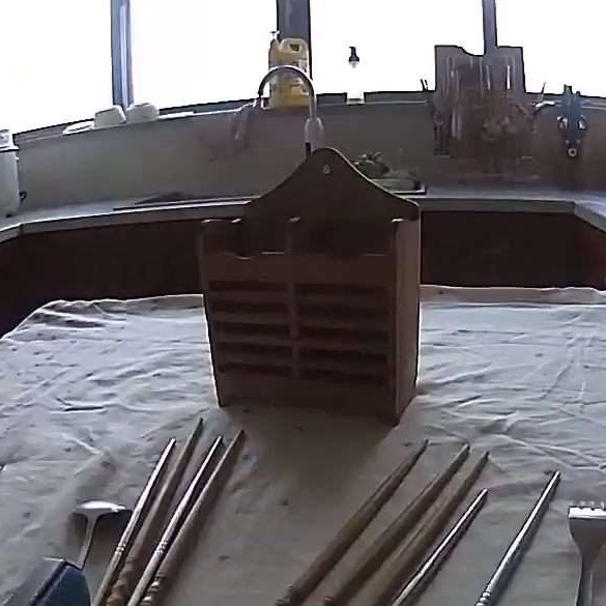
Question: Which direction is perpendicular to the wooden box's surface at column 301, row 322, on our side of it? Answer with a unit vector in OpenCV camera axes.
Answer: x=-0.38, y=0.26, z=-0.89

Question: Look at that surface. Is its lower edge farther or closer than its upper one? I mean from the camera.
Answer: farther

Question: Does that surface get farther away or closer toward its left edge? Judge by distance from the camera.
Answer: farther away

